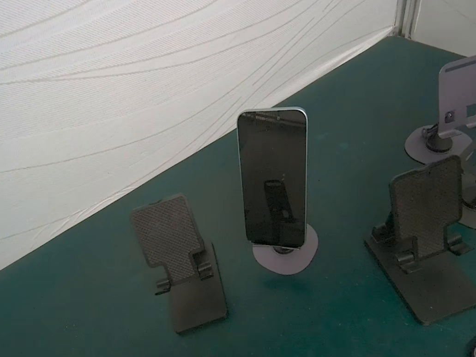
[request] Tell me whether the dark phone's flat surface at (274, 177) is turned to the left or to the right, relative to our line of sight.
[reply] Left.
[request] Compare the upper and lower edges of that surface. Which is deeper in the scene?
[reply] Lower.
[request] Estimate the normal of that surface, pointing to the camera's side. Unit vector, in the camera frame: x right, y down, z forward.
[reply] (-0.29, 0.36, -0.88)
